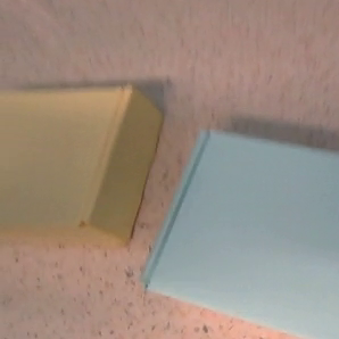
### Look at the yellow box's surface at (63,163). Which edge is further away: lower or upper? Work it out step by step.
Normal (right, down, forward): x=-0.53, y=-0.40, z=-0.74
Result: the upper edge

